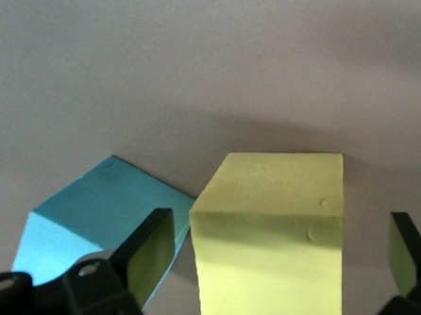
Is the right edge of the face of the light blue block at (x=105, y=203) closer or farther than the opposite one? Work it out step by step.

Normal (right, down, forward): x=0.37, y=-0.76, z=-0.54
Result: Farther.

